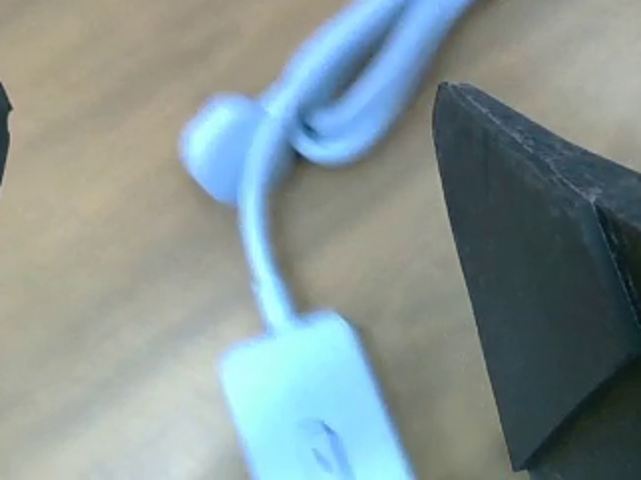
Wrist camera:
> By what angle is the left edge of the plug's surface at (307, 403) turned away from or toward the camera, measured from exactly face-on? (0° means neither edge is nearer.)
7° away.
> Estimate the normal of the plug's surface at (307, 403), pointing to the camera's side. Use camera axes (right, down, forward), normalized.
x=-0.11, y=-0.22, z=-0.97
